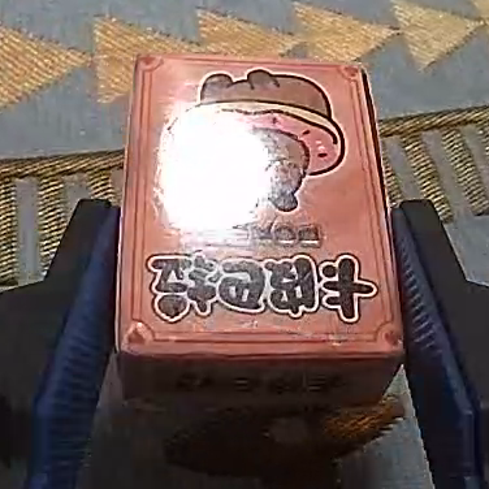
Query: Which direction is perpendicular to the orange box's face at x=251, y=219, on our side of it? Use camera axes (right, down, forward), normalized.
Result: [0.11, -0.47, -0.87]
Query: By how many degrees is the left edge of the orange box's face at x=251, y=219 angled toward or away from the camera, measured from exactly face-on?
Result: Toward by 8 degrees.
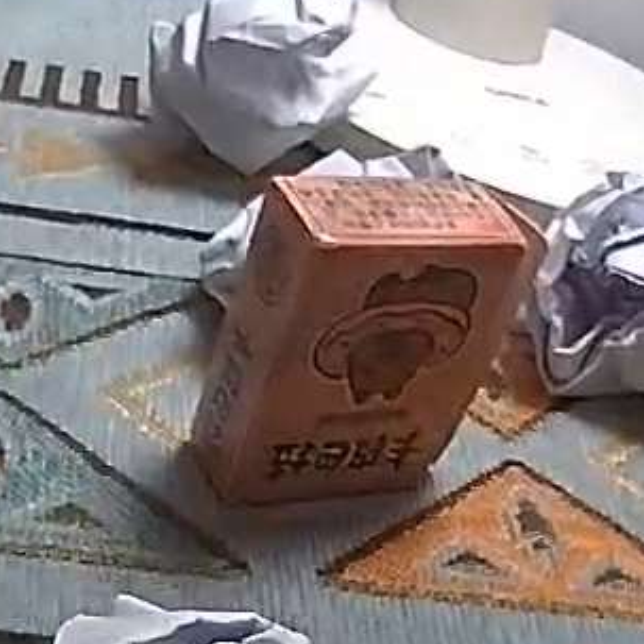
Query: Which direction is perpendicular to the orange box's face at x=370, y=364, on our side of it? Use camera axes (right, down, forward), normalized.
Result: [0.41, 0.62, -0.67]
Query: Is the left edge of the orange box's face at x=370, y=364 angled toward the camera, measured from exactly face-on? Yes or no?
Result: Yes.
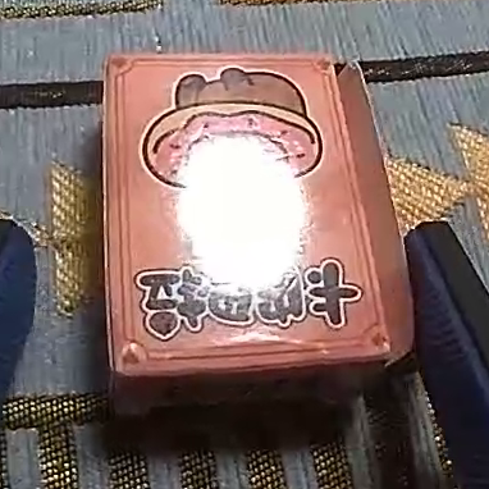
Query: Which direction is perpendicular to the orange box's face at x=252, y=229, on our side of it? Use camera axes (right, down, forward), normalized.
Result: [0.12, -0.40, -0.91]
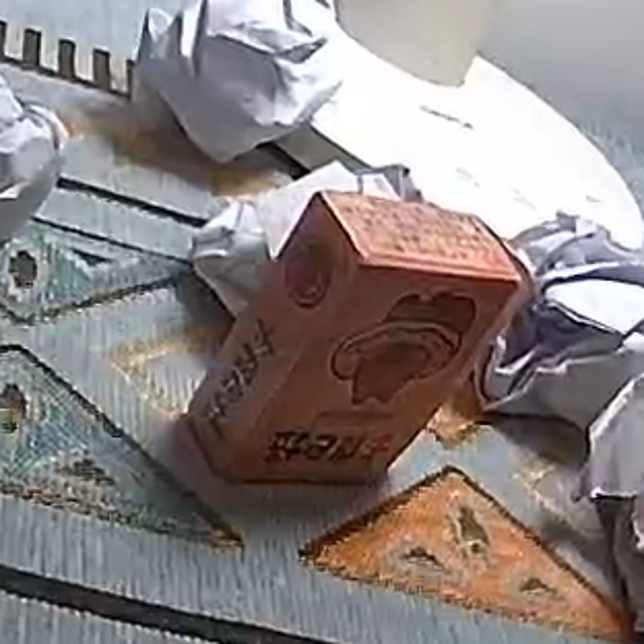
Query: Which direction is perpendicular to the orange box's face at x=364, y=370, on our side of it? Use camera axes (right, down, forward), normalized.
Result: [0.41, 0.69, -0.60]
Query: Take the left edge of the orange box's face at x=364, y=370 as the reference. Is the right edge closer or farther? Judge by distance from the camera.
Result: Farther.
